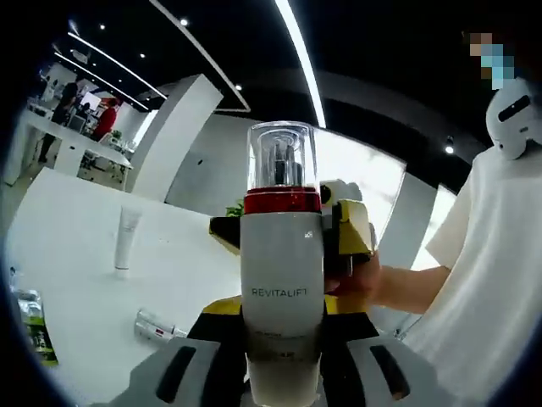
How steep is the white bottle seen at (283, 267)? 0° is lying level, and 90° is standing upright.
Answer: 59 deg.
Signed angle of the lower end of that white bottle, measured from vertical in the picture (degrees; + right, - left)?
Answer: 2
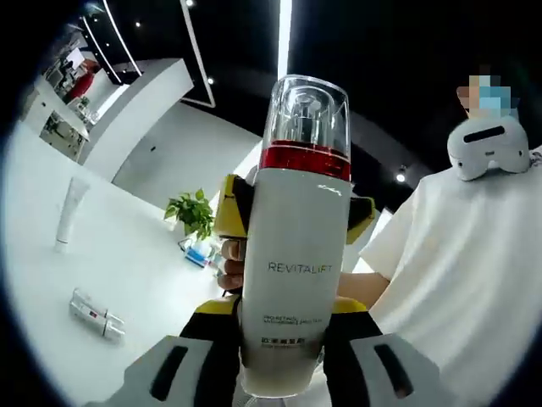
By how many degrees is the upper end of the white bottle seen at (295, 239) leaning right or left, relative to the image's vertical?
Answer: Right by 6 deg.
